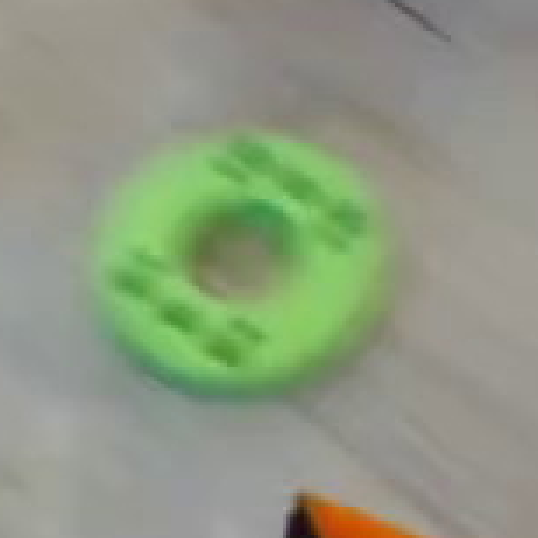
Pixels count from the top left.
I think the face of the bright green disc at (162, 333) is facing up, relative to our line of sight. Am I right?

yes

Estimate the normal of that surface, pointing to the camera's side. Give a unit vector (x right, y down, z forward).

(0.05, -0.42, -0.90)

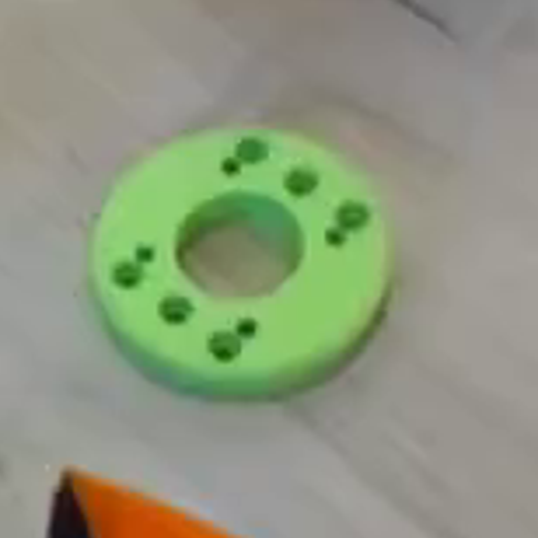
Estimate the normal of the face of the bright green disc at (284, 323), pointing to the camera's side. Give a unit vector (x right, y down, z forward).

(0.08, -0.44, -0.89)

